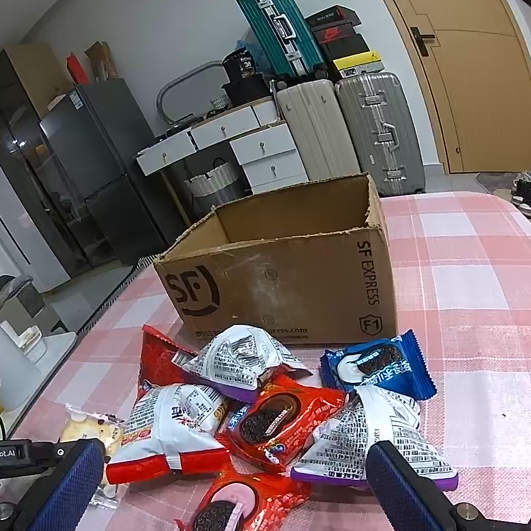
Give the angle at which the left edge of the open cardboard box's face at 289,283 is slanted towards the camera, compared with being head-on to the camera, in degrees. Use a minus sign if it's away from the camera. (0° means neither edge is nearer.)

-18

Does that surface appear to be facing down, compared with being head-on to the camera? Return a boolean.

True

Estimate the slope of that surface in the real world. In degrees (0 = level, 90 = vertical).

89 degrees

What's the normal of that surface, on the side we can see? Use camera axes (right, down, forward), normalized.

(-0.31, 0.51, -0.81)

